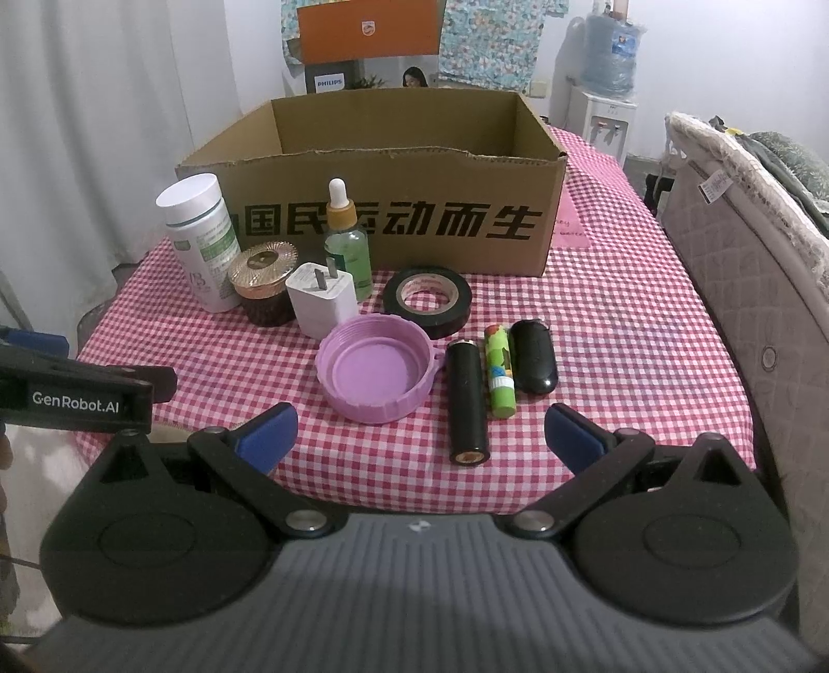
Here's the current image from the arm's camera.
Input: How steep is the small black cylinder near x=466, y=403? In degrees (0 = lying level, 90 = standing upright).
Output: 1°
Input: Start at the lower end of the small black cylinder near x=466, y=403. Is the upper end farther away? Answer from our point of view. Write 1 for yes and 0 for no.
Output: 1
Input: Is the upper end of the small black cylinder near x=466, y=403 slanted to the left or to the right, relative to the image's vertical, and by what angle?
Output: 4° left
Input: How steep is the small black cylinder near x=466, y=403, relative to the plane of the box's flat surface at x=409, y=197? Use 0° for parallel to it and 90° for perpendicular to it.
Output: 85°
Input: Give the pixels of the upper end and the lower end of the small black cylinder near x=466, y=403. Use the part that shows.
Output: x=461, y=340 and x=471, y=465
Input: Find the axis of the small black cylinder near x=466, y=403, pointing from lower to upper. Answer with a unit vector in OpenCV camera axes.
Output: x=0.02, y=-0.75, z=0.67
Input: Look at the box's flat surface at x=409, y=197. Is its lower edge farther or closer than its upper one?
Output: farther
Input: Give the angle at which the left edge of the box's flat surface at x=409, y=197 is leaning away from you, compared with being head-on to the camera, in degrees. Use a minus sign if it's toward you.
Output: 7
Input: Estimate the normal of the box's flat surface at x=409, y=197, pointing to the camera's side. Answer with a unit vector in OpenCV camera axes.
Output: x=-0.09, y=0.77, z=-0.63
